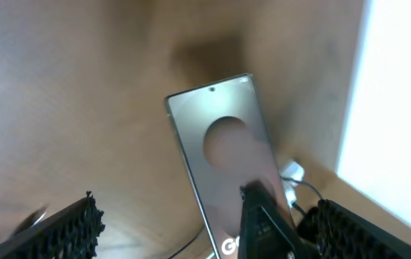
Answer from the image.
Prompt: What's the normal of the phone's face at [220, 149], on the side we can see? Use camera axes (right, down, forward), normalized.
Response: [0.20, 0.12, -0.97]

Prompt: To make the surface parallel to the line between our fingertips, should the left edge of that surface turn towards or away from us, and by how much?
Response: turn it away from us by 14 degrees

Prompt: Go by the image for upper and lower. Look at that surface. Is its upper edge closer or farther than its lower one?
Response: closer

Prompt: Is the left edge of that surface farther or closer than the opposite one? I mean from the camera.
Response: closer

